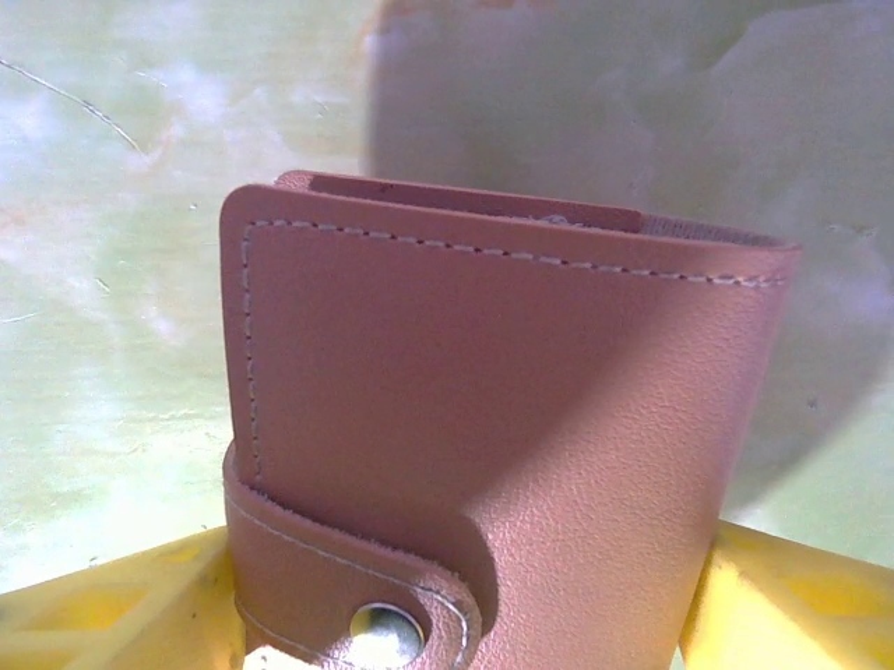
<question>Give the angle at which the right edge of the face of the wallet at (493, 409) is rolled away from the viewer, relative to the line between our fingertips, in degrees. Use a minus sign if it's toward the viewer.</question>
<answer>-11</answer>
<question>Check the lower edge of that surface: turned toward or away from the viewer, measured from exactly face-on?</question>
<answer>Away.</answer>
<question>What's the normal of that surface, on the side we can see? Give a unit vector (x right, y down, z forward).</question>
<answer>x=-0.19, y=0.29, z=-0.94</answer>
